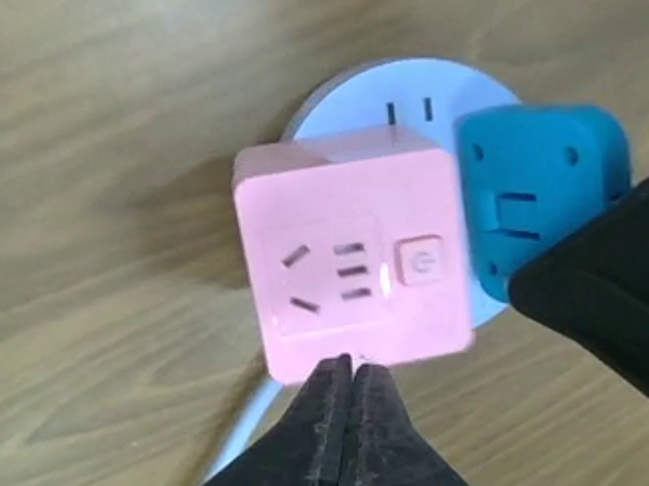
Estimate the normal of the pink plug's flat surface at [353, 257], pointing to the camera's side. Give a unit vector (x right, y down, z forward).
[0.11, 0.19, -0.97]
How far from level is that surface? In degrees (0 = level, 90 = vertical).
14°
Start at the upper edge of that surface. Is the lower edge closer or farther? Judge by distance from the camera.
Farther
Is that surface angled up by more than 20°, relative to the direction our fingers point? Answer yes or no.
Yes
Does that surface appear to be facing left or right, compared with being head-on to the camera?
Right
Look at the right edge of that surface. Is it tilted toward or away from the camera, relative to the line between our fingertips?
Away from the camera
